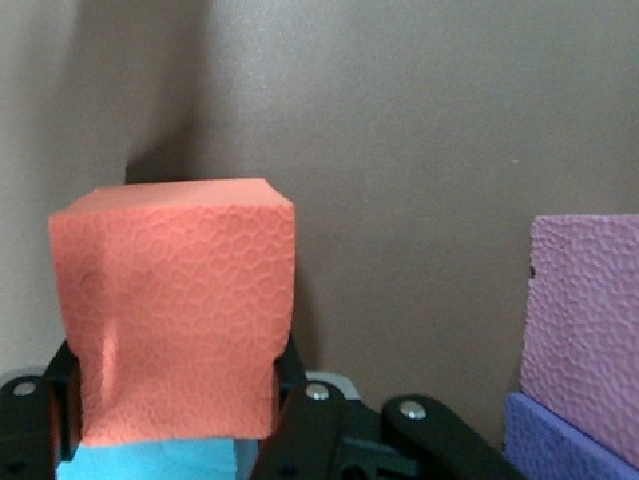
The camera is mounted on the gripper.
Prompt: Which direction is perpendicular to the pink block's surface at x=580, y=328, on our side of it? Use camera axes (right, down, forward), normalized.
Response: (-0.99, -0.12, -0.09)

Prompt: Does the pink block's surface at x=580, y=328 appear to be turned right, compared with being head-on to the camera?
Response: no

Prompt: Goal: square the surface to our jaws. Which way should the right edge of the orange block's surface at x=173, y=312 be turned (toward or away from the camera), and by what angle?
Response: turn it toward the camera by 2 deg

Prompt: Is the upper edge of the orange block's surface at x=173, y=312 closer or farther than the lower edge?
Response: closer

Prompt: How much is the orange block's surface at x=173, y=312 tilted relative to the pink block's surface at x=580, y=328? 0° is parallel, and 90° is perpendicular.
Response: 81 deg

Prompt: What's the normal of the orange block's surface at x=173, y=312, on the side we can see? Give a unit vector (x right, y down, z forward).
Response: (0.22, 0.22, -0.95)

